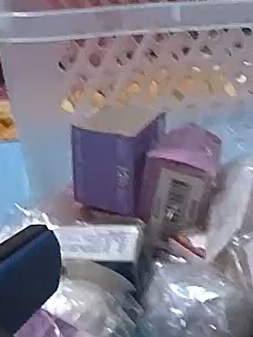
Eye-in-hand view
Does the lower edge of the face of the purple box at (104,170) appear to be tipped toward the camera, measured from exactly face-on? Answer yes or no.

no

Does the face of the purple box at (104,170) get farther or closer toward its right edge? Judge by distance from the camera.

closer

